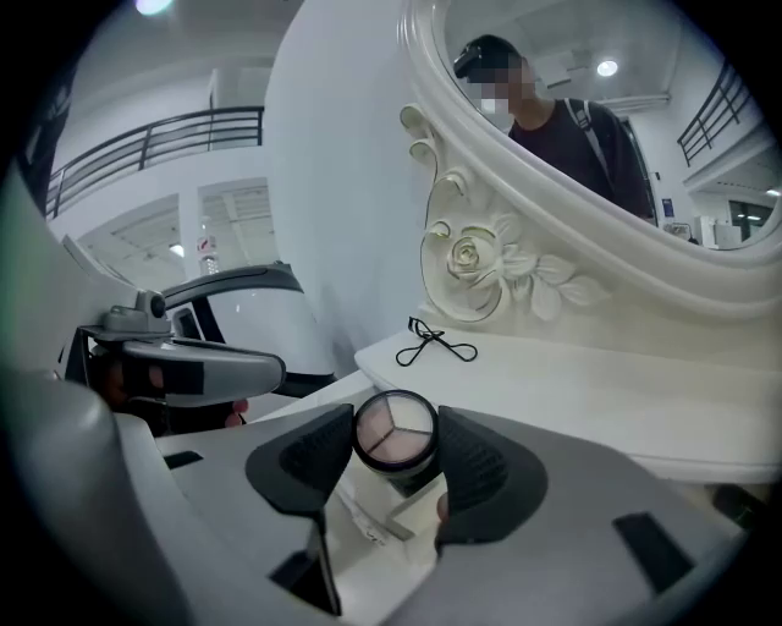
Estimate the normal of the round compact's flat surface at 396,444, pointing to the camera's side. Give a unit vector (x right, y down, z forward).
(-0.11, -0.65, -0.75)
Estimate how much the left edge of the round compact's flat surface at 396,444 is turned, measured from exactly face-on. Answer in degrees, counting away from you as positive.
5
